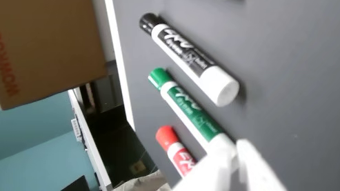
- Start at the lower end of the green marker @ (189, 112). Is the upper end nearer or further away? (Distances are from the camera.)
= Further away.
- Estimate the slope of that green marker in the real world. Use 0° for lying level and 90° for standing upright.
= 2 degrees.
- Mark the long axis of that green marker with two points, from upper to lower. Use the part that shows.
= (153, 70) and (229, 158)
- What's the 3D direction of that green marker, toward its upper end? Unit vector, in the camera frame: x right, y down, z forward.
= (-0.50, -0.58, 0.64)
